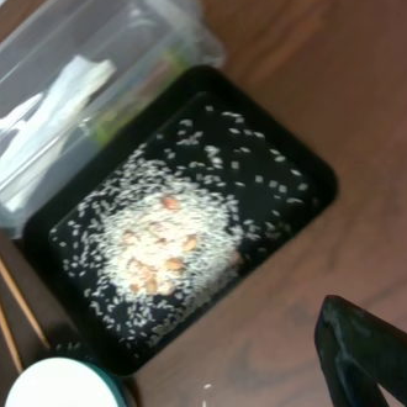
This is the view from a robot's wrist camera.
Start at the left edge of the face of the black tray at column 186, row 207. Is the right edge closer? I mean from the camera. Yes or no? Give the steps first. Normal (right, down, forward): (-0.14, -0.17, -0.98)
Result: yes
